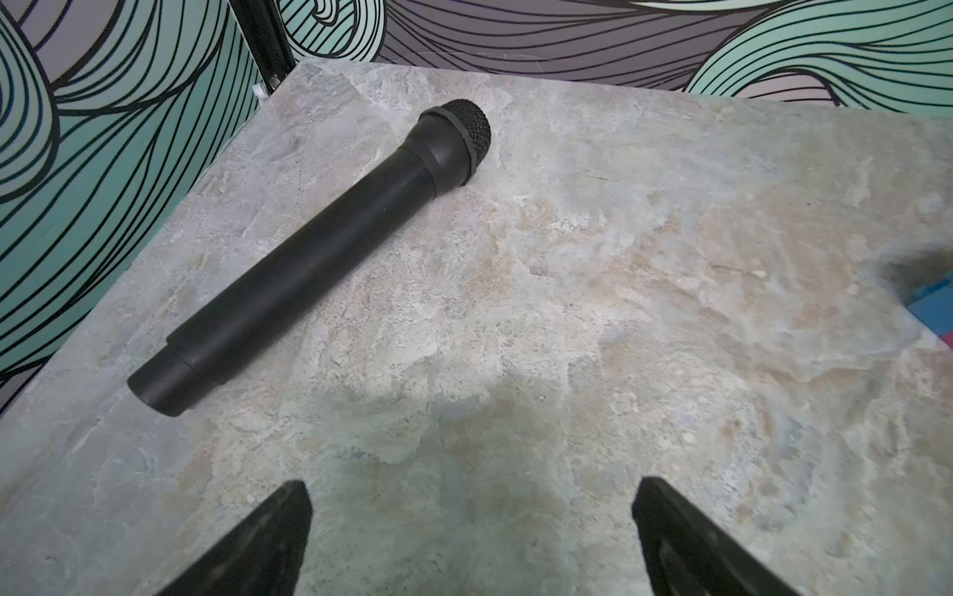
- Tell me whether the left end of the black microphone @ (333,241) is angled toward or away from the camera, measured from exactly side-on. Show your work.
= Ends: left (146,404); right (482,112)
Axis, right to left (right, down, forward): (-0.59, 0.68, -0.43)
Result: Toward
